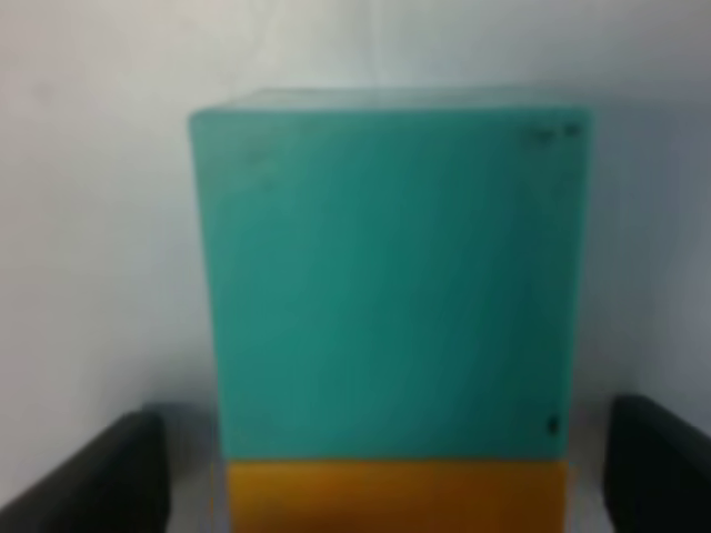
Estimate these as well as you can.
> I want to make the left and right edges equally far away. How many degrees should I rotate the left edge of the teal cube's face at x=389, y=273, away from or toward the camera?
Turn it away from the camera by 3 degrees.
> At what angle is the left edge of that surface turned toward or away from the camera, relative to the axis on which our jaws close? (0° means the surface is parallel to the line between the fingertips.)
Away by 2 degrees.
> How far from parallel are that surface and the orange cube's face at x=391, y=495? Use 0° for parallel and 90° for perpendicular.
3 degrees.
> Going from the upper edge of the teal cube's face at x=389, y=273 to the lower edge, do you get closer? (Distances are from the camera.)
No.
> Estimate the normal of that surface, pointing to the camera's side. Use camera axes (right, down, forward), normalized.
(0.00, 0.32, -0.95)
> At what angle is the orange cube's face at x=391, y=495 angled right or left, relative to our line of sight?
Right by 3 degrees.
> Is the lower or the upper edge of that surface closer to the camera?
Upper.
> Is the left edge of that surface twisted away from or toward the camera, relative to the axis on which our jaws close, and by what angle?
Away by 2 degrees.
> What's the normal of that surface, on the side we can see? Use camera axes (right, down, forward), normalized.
(0.00, 0.26, -0.96)
